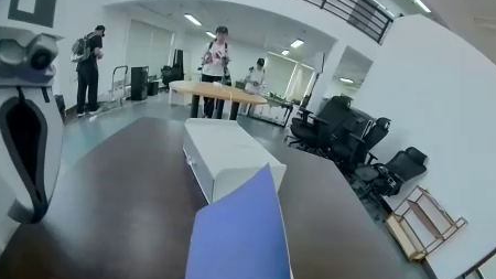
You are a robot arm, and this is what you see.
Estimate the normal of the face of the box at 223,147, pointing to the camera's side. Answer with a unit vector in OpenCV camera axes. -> [0.18, -0.92, -0.35]
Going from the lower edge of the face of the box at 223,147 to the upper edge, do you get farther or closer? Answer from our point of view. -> farther
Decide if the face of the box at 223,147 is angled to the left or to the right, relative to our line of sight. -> to the right
